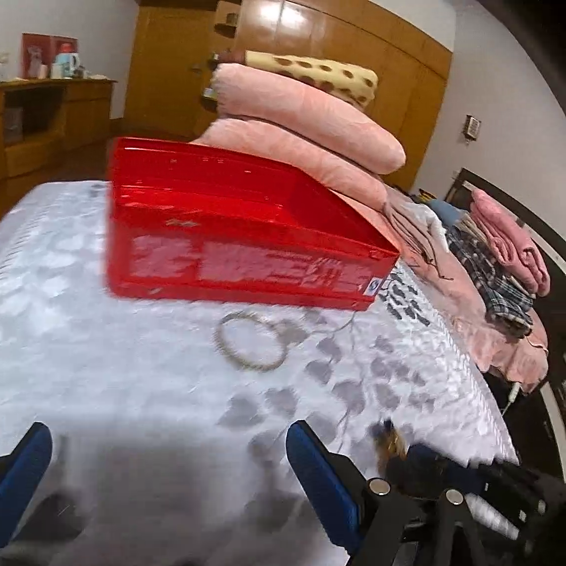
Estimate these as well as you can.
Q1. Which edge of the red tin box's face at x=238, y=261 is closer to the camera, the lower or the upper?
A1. Upper

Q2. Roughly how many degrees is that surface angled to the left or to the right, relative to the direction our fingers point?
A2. Right by 8°

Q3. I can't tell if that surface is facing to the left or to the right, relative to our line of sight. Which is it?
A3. Right

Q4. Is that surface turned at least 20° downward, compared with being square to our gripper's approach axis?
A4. Yes

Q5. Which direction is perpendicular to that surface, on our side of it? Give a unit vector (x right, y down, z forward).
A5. x=0.39, y=0.60, z=-0.70

